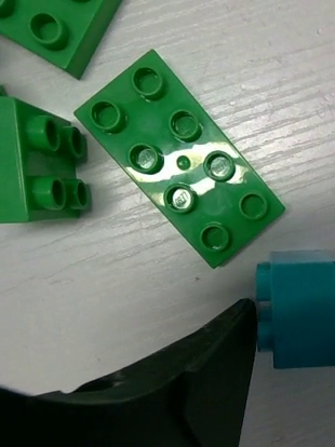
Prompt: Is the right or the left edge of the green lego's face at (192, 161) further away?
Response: Left.

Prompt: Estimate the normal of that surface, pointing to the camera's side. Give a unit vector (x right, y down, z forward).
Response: x=-0.20, y=0.06, z=-0.98

